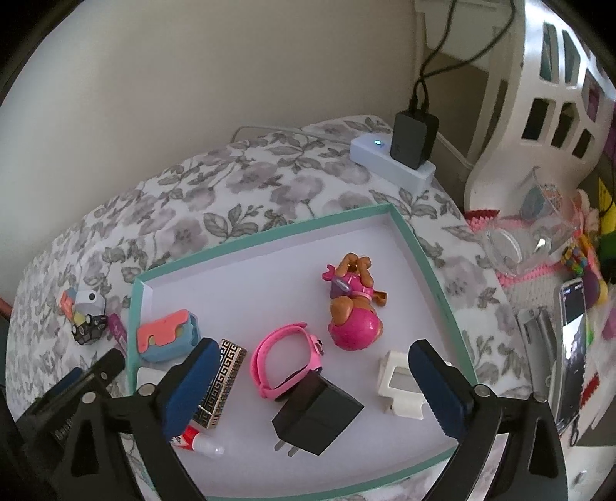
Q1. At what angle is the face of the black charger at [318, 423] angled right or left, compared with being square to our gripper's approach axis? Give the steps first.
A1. Normal (right, down, forward): (0.09, -0.21, -0.97)
Fingers: (0.02, -0.17, 0.99)
Result: 7° right.

